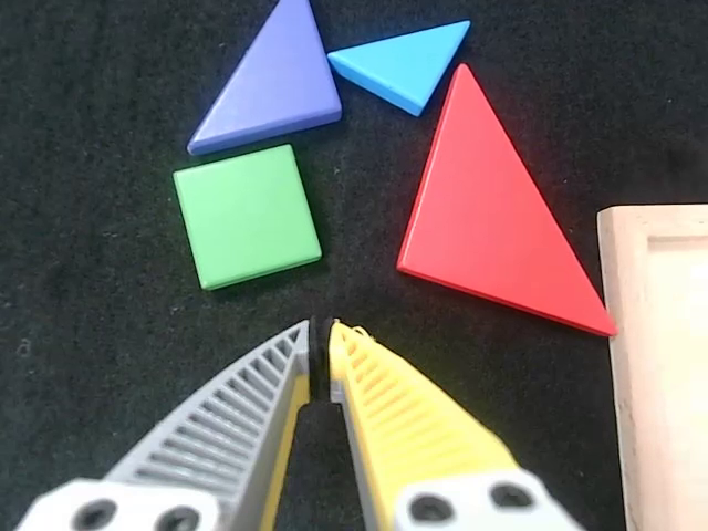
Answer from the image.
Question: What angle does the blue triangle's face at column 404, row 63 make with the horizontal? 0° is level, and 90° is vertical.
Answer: 1°

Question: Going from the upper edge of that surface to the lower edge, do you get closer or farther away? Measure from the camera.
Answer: closer

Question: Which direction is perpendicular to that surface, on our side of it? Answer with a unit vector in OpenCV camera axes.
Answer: x=0.01, y=-0.19, z=-0.98

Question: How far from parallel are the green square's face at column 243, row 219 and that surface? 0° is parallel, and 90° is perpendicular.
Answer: 3°

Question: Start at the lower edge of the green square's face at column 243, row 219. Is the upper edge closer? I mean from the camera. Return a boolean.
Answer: false

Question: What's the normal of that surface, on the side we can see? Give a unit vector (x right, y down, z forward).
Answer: x=0.04, y=-0.14, z=-0.99

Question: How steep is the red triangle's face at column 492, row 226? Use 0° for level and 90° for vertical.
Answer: 1°

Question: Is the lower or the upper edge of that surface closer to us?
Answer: lower

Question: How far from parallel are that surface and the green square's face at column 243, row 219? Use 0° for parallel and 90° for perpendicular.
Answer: 3°

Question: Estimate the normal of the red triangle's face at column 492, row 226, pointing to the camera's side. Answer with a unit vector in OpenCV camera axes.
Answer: x=0.02, y=-0.19, z=-0.98

